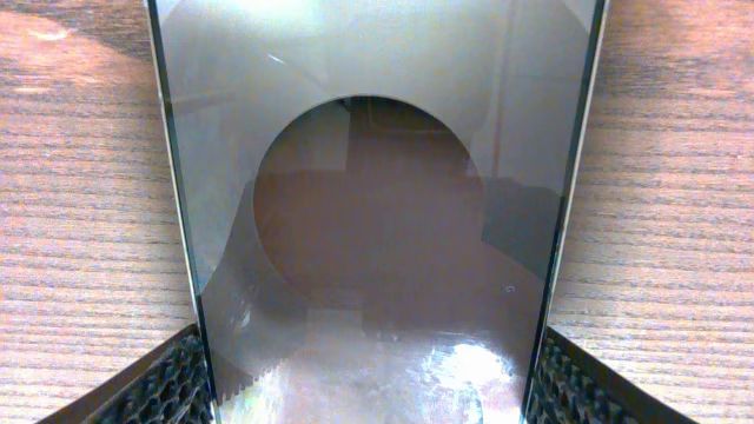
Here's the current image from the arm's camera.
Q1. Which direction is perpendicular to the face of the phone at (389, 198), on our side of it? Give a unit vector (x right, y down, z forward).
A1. x=-0.02, y=0.30, z=-0.95

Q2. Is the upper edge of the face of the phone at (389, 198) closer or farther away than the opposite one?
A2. closer

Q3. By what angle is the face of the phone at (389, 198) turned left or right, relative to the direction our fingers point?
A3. 0°

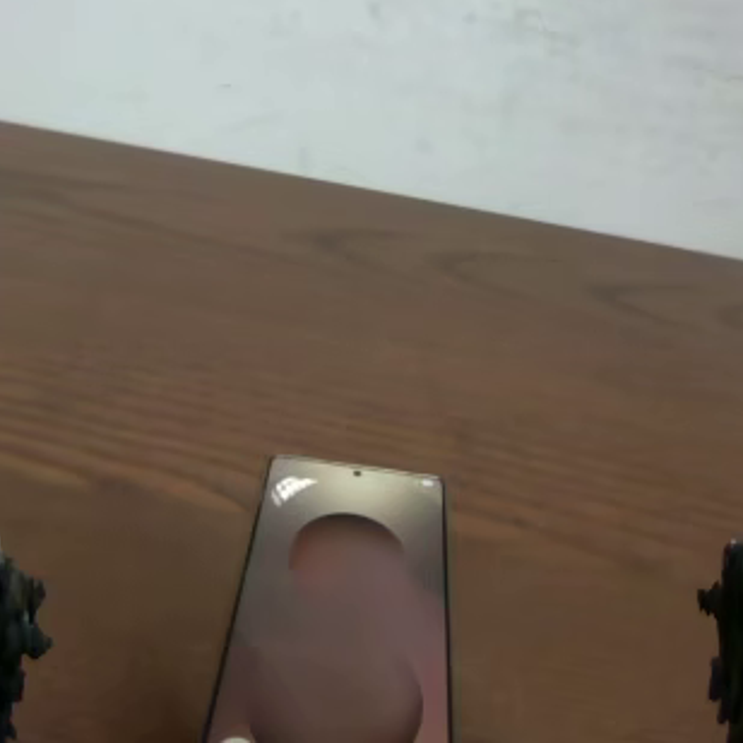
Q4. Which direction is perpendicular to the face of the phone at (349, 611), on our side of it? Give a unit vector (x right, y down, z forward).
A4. x=0.17, y=-0.78, z=-0.60

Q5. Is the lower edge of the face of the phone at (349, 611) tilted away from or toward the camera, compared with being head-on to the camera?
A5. toward

